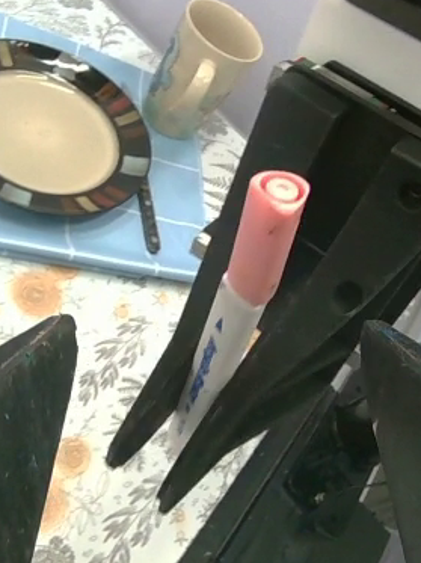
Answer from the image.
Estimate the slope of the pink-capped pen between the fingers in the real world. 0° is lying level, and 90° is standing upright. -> 73 deg.
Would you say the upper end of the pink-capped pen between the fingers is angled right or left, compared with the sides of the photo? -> Right.
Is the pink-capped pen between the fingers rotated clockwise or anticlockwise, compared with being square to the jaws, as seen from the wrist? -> Clockwise.
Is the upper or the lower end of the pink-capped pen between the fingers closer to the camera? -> Upper.
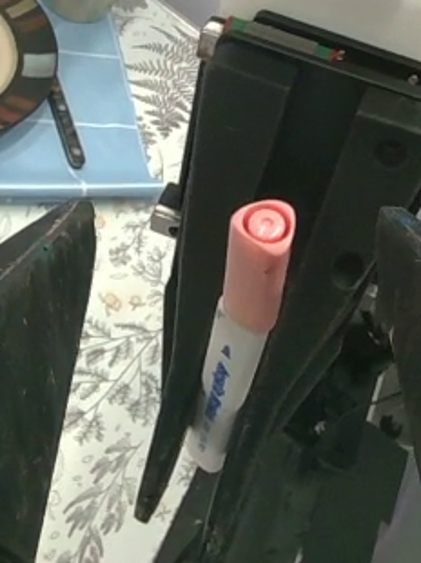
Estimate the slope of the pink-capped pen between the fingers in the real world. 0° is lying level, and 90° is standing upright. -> 68 deg.
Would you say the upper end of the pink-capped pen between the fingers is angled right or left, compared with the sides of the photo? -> Right.
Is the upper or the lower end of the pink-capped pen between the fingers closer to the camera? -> Upper.
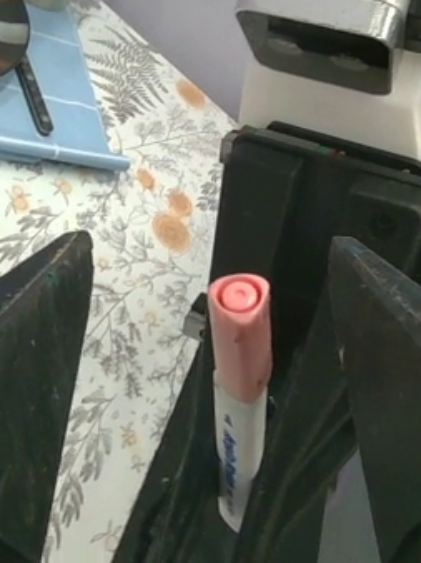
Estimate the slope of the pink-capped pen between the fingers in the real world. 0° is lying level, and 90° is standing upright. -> 50 deg.
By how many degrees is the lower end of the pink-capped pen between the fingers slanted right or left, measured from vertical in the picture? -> 1 deg left.
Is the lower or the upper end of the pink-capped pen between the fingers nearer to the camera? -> Upper.
